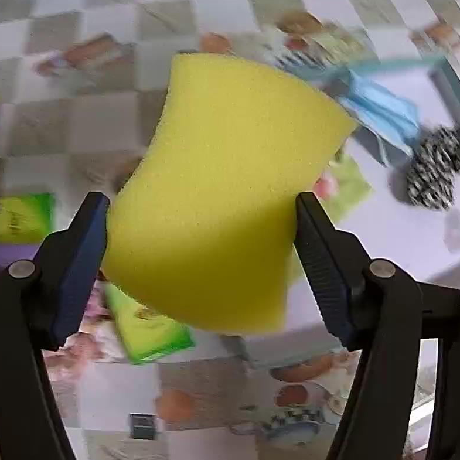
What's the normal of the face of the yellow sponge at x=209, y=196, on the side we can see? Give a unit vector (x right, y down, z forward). x=0.10, y=-0.12, z=-0.99
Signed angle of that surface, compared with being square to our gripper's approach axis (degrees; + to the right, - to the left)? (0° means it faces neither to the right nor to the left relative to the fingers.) 0
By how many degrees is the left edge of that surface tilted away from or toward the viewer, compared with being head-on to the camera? toward the viewer by 2°
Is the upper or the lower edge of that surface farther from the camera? the upper edge
